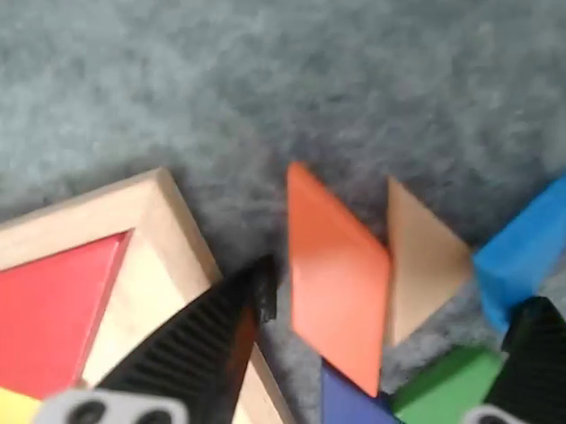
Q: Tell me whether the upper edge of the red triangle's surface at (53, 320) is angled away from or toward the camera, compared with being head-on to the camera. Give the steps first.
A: Normal (right, down, forward): (-0.06, 0.44, -0.90)
Result: toward
